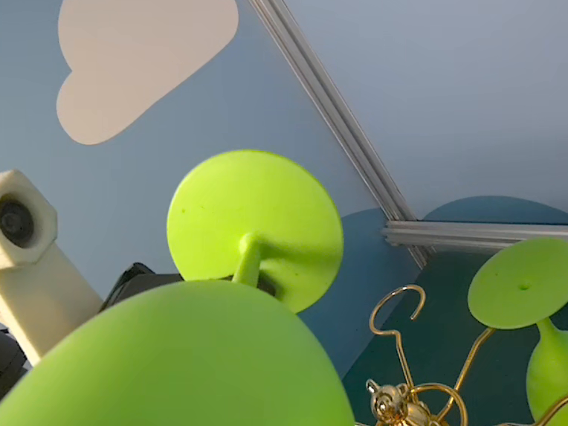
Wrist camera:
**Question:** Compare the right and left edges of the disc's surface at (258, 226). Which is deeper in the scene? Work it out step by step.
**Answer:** Normal (right, down, forward): x=-0.21, y=0.28, z=-0.94
Result: Left.

